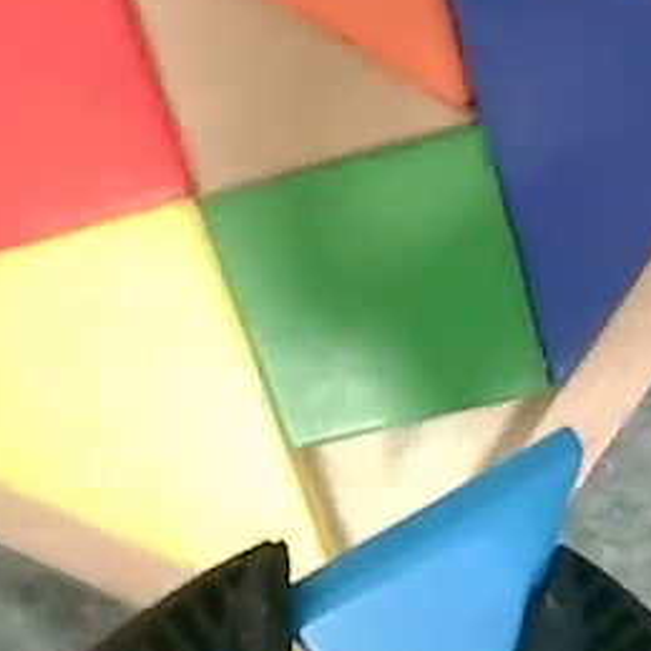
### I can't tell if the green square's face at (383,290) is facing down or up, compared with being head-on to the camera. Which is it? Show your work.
Normal (right, down, forward): x=-0.13, y=0.36, z=-0.92
Result: down

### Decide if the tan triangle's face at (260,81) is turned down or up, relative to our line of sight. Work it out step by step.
Normal (right, down, forward): x=-0.13, y=0.37, z=-0.92
Result: down

